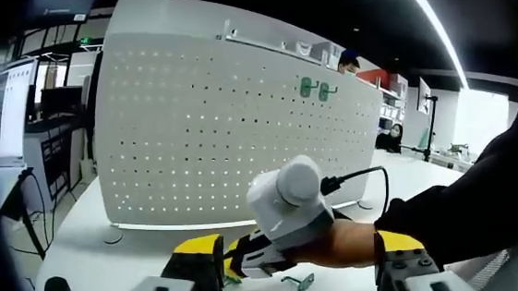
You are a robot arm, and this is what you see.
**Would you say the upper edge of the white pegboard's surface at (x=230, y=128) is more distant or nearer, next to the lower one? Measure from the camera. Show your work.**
Normal (right, down, forward): (0.35, 0.22, -0.91)
Result: nearer

